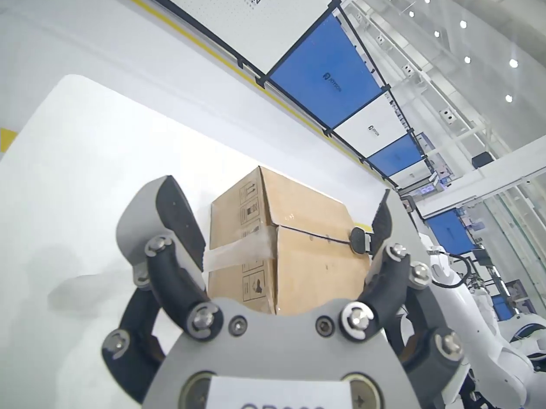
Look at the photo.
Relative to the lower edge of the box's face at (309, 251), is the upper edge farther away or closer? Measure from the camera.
Farther away.
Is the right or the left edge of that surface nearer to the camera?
The left edge.
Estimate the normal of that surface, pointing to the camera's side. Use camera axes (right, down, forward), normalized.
[0.69, -0.37, -0.62]
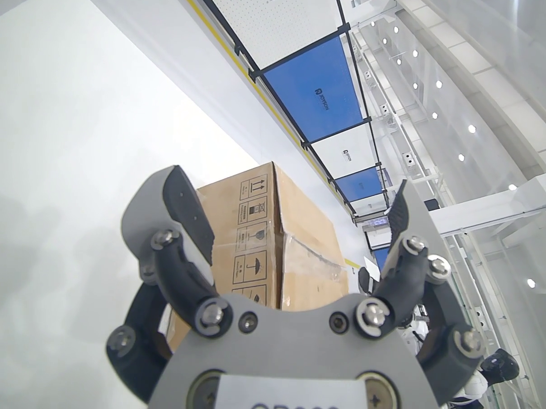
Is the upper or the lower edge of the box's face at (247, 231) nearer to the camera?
The lower edge.
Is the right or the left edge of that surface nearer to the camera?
The right edge.
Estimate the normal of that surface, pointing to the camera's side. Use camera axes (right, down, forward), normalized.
[-0.51, -0.38, -0.77]
